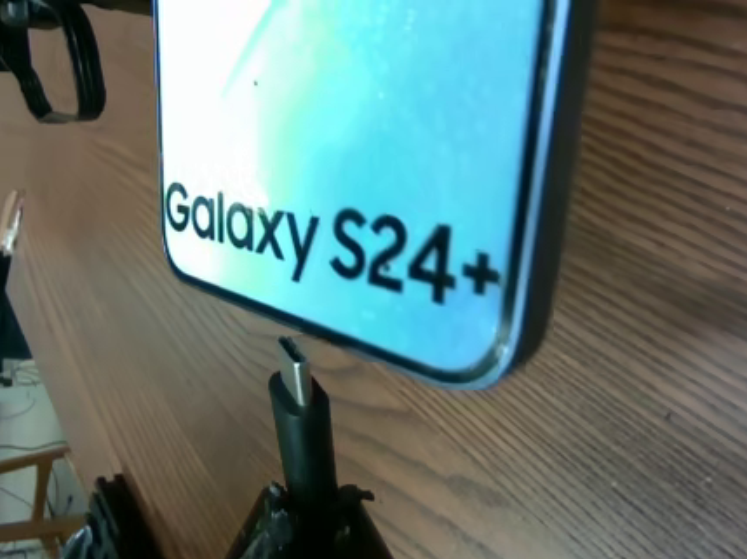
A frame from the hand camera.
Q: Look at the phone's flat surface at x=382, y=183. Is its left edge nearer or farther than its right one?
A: farther
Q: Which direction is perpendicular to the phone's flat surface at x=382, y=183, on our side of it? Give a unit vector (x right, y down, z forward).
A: [-0.66, 0.09, -0.74]
